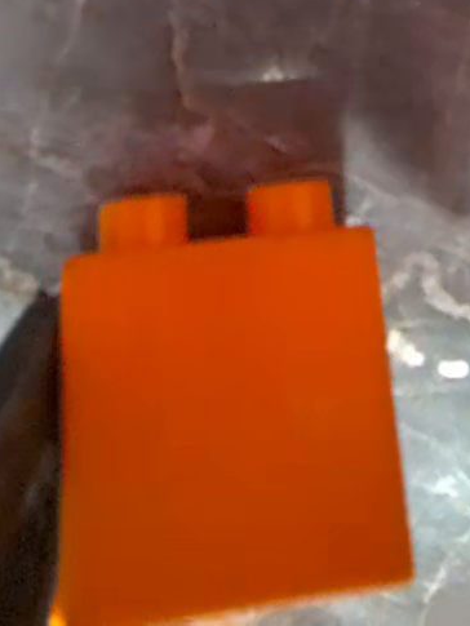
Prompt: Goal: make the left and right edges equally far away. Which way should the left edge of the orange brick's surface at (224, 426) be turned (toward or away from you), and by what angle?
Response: turn it 2 deg away from me

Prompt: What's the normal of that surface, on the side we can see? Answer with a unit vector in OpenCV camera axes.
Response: [0.04, 0.07, -1.00]

